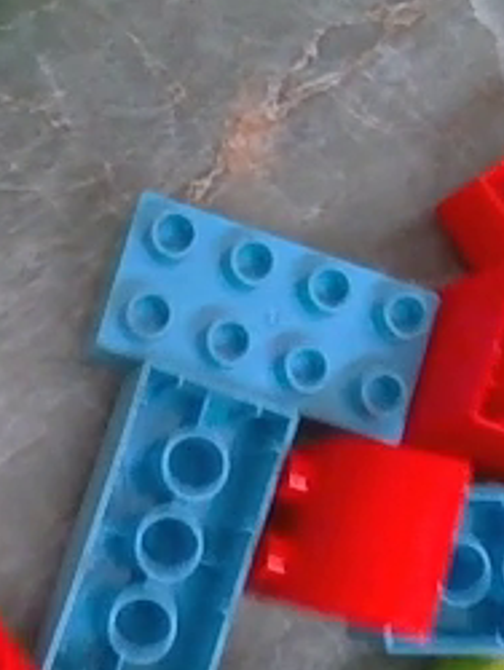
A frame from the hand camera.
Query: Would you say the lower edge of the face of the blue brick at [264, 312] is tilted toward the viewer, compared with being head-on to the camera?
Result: Yes
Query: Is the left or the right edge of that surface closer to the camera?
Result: Left
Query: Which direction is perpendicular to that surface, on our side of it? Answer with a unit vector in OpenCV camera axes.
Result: [0.31, -0.16, -0.94]
